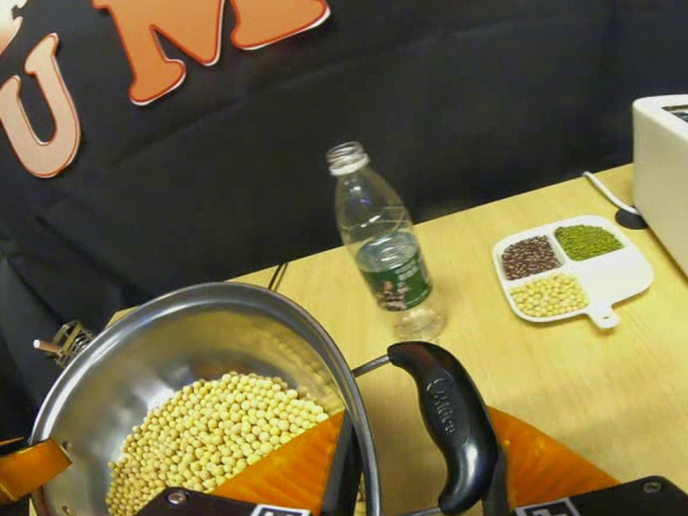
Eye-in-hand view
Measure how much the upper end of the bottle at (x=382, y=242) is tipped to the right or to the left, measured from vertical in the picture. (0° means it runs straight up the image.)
left by 24°
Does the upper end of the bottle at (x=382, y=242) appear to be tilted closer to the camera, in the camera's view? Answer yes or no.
yes
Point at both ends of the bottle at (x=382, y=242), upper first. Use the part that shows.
(x=340, y=144) and (x=427, y=340)
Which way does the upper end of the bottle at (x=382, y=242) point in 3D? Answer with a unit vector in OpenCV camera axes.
[-0.38, -0.84, -0.40]
